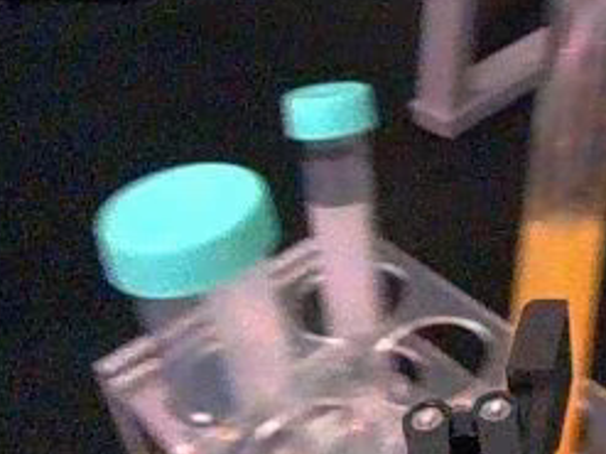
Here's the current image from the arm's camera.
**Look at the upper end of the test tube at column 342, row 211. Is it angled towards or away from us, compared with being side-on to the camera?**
Towards.

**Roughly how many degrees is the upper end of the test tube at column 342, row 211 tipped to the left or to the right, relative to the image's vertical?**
8 deg left.

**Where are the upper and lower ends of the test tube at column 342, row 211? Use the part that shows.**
column 325, row 83 and column 360, row 342

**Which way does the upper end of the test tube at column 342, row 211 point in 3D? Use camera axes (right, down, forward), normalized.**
x=-0.16, y=-0.92, z=-0.37

